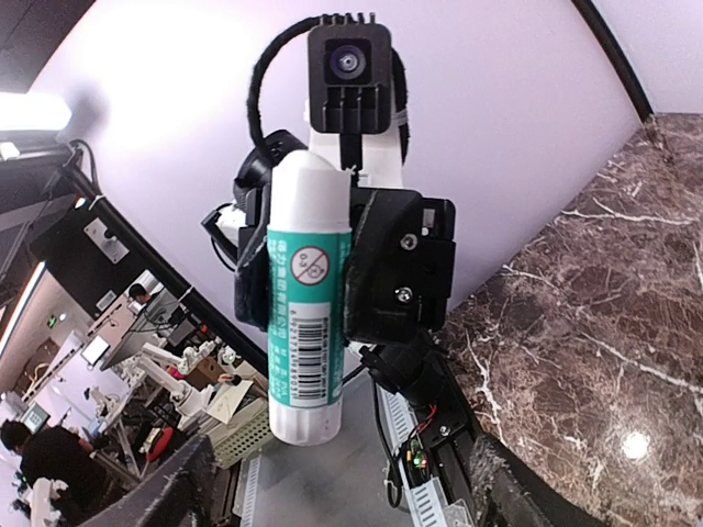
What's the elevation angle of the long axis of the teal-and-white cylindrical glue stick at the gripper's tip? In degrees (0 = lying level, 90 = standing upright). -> 45 degrees.
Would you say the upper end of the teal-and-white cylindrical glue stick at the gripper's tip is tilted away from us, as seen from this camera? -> No.
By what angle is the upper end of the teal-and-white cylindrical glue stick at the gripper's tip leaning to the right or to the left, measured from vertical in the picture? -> 2 degrees right.
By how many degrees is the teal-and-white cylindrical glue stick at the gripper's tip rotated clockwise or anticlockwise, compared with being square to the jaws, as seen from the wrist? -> 4 degrees clockwise.
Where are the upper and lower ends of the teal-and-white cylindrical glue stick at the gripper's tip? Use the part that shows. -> (312, 151) and (303, 445)
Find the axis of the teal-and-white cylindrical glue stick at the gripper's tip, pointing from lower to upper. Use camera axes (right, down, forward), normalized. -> x=0.06, y=-0.98, z=-0.19
